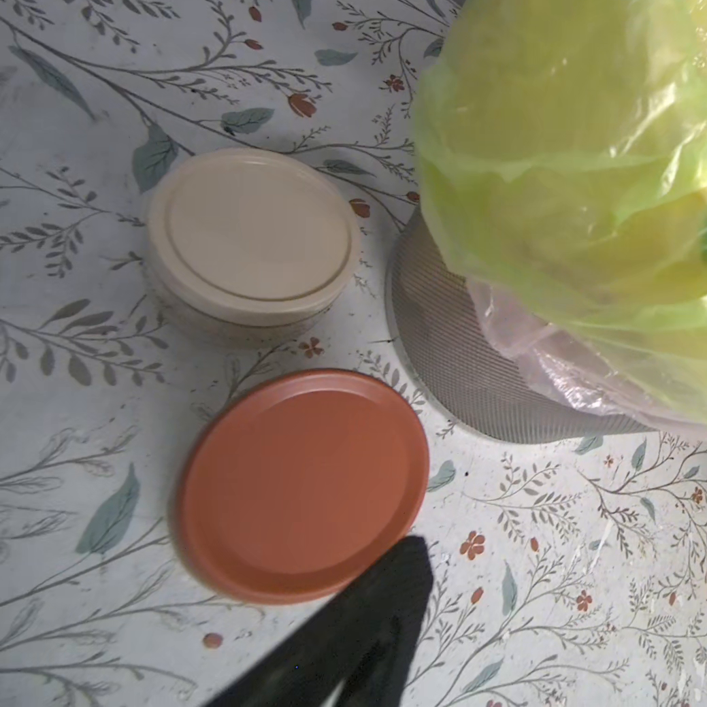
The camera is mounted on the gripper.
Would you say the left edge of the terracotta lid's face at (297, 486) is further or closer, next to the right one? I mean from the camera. closer
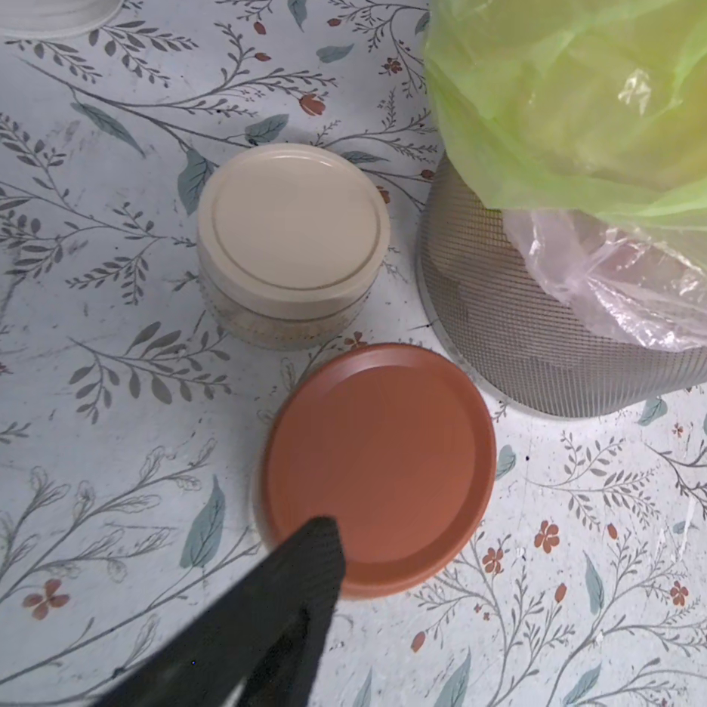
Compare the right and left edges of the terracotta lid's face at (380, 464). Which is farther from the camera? right
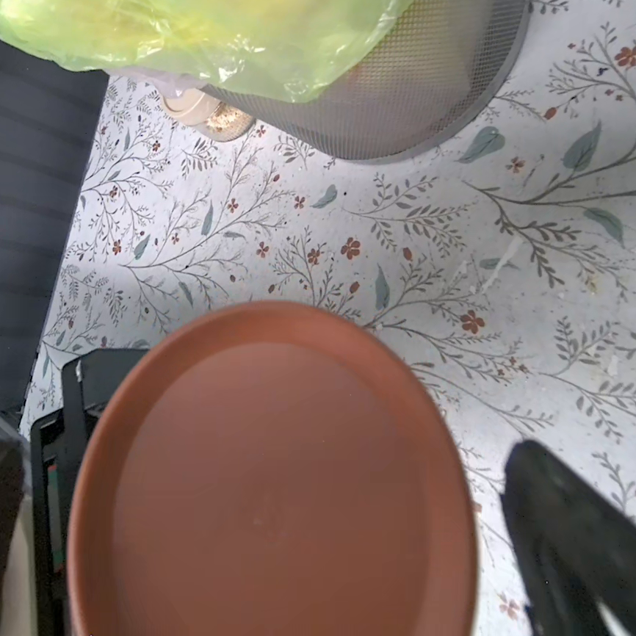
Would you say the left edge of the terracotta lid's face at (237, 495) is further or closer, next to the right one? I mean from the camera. further
